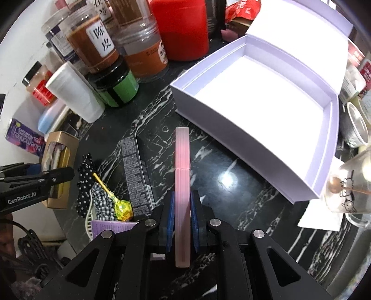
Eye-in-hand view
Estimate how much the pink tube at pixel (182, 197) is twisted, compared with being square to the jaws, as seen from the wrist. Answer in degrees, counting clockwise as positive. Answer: 0
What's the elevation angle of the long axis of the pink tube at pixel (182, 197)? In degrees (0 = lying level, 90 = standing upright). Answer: 2 deg
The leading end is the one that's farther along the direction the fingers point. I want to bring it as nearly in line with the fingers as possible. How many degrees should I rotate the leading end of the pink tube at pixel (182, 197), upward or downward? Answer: Turn it 60 deg down
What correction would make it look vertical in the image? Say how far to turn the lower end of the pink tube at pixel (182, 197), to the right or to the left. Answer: 0 deg
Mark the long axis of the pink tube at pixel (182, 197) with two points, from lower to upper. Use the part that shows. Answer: (182, 267) and (182, 127)
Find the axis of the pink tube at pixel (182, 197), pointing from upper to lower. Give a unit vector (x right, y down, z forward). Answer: (0.01, 0.95, -0.31)
